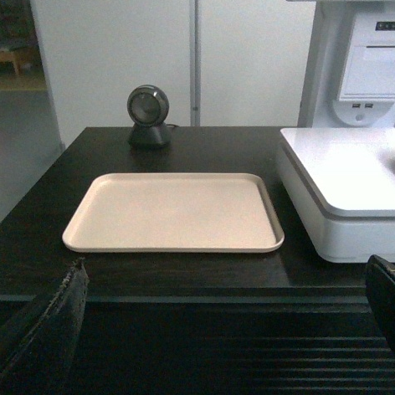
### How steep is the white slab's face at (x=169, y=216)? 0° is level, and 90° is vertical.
1°

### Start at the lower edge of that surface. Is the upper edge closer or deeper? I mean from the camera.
deeper

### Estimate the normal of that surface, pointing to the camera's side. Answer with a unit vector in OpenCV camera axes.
x=-0.01, y=-0.87, z=-0.50

